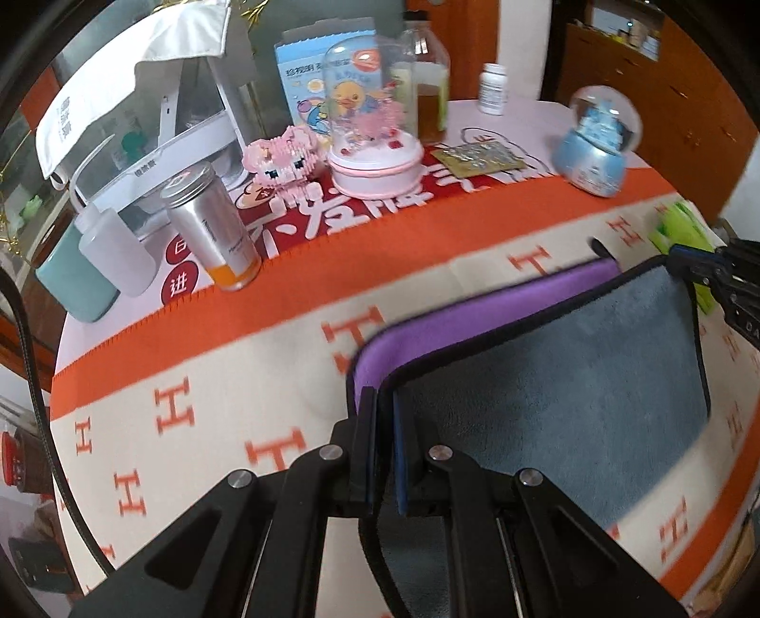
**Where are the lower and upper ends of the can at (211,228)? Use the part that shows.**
(247,283) and (178,173)

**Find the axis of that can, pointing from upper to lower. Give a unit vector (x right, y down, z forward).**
(0.16, 0.59, 0.79)

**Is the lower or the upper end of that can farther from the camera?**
the lower end

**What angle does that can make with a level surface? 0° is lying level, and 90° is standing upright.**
83°

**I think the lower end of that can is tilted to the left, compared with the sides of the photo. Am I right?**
no

